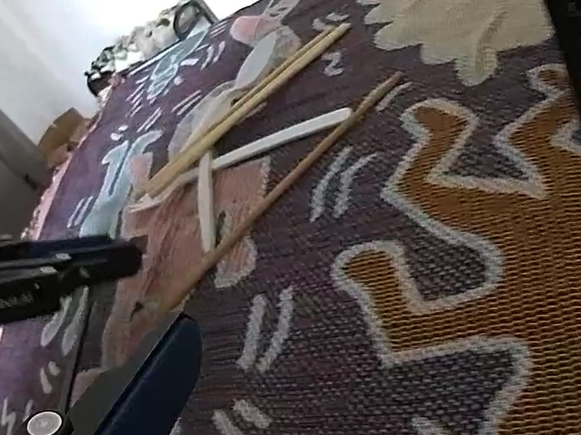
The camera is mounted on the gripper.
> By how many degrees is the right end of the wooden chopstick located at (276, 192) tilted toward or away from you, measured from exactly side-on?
1 degree away from me
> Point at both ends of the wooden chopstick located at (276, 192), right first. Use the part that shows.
(400, 74) and (158, 315)
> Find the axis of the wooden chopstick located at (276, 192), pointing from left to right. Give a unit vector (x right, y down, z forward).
(0.71, -0.71, 0.01)
